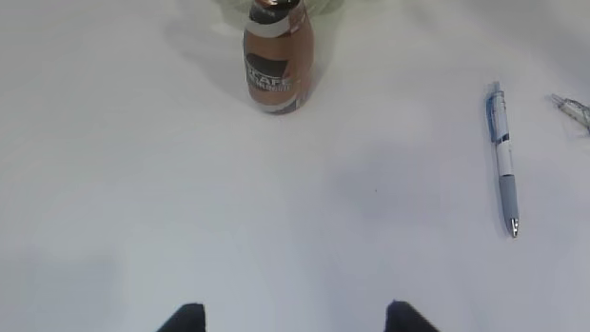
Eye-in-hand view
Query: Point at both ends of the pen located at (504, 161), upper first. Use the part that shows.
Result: (493, 83) and (514, 237)
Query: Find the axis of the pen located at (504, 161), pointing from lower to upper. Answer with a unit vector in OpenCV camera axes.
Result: [-0.01, -0.93, 0.36]
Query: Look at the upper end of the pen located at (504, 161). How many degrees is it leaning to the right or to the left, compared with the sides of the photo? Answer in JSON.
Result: {"direction": "left", "degrees": 8}
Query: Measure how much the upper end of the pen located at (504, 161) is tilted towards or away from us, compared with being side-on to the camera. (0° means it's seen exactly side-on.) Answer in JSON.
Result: {"direction": "away", "degrees": 20}
